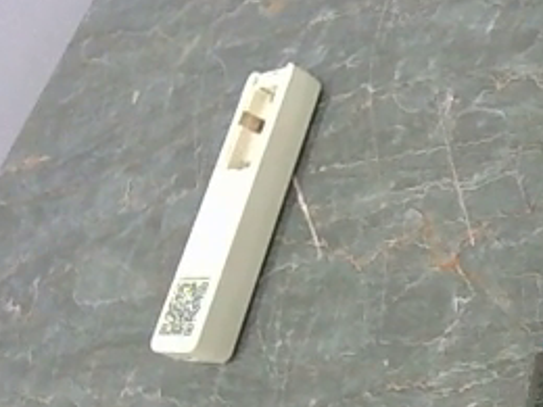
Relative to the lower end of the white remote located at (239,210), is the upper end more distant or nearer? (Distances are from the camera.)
more distant
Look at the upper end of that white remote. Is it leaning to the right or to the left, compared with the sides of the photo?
right
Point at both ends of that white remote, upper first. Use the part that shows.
(289,63) and (188,361)
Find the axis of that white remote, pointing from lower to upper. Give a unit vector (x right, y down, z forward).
(0.28, -0.89, 0.37)
